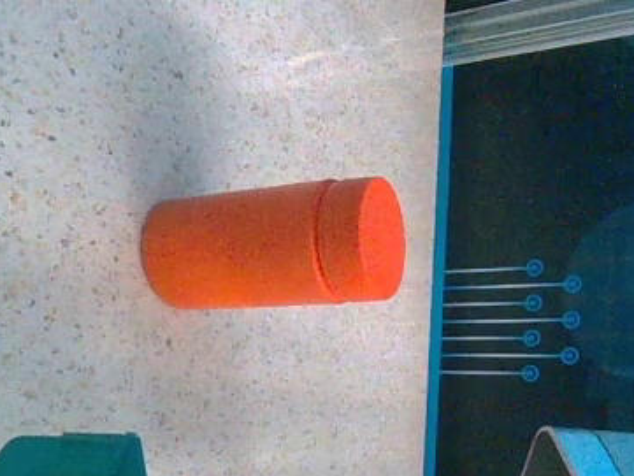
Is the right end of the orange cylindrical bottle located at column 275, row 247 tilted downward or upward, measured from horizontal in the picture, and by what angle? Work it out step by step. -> Ends: right column 403, row 234; left column 142, row 261
Result: Up by 6 degrees
